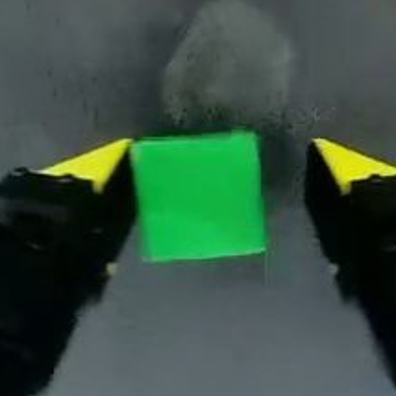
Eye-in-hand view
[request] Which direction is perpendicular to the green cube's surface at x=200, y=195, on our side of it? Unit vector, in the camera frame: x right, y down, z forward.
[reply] x=0.02, y=0.24, z=-0.97
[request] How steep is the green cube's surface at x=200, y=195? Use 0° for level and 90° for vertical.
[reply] 2°
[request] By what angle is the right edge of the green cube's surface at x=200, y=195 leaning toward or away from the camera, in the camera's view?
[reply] 1° away from the camera
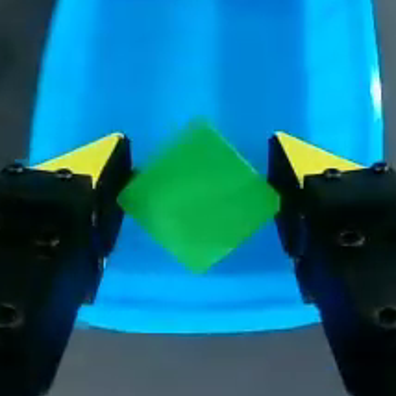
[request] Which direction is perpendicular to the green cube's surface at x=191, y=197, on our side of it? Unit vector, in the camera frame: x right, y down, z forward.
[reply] x=0.03, y=0.13, z=-0.99
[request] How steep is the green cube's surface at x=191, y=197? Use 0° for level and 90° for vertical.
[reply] 9°
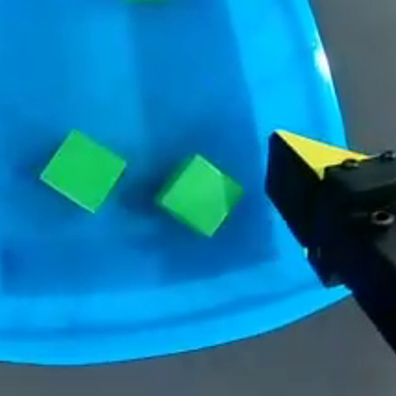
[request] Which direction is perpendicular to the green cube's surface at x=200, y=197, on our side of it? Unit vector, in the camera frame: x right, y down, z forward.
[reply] x=0.25, y=-0.02, z=-0.97
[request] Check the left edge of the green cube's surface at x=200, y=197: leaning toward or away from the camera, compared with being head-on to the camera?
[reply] toward the camera
